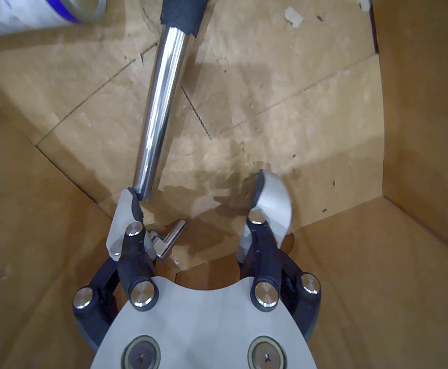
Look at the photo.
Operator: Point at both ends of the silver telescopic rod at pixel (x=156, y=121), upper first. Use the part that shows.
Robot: (x=176, y=28) and (x=141, y=200)
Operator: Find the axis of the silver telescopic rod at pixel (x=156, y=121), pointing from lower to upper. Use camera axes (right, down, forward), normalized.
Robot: x=0.37, y=-0.80, z=-0.47
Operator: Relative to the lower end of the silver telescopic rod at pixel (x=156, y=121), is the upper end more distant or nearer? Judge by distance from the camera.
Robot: Nearer.
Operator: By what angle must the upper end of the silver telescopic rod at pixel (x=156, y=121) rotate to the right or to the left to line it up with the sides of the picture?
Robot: Turn it left by 12°.
